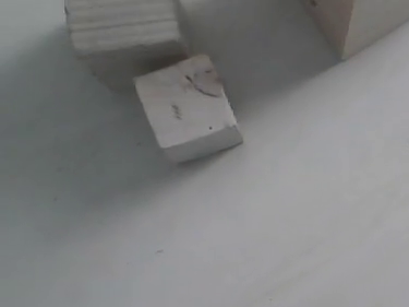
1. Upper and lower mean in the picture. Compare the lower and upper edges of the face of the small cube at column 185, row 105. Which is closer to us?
the lower edge
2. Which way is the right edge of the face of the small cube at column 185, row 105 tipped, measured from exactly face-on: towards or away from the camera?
towards the camera
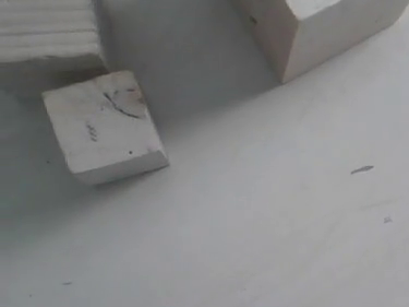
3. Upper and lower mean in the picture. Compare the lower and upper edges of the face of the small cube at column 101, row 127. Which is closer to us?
the lower edge
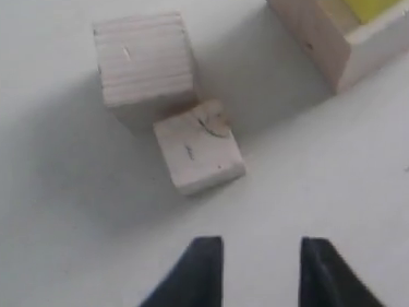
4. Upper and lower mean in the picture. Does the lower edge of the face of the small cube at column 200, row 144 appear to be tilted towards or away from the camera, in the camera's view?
towards the camera
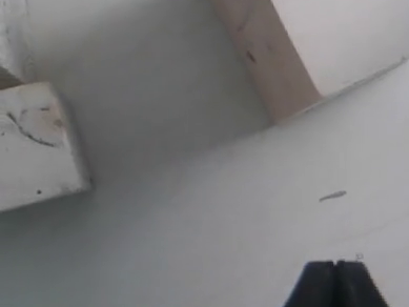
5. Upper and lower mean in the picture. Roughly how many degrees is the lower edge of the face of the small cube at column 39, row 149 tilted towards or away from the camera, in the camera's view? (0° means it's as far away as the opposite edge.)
towards the camera by 3°
